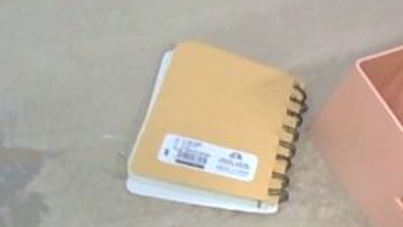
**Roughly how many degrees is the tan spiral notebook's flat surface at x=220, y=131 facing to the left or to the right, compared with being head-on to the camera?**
right by 13 degrees

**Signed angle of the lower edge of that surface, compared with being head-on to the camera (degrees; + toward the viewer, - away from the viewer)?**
32

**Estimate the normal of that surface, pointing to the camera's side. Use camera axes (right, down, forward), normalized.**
x=0.18, y=-0.53, z=-0.83

